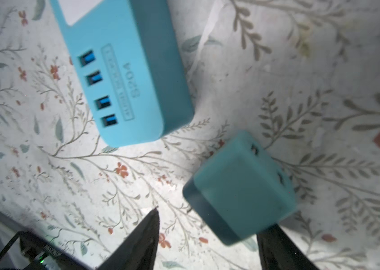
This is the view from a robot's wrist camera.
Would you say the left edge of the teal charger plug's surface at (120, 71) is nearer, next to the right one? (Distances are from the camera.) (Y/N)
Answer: N
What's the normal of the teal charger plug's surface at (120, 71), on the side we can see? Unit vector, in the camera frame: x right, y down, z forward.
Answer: x=-0.47, y=0.30, z=-0.83
